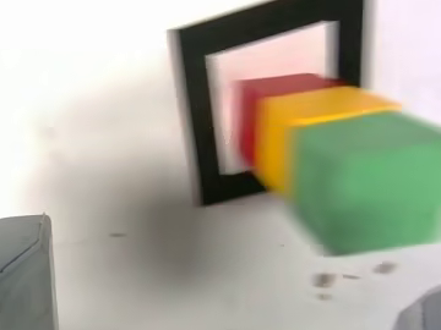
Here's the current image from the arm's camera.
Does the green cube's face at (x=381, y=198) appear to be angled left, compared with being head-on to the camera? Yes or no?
No
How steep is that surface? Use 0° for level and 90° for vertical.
6 deg
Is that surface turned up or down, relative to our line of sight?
Down
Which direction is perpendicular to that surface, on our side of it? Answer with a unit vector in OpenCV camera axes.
[0.20, 0.29, -0.94]
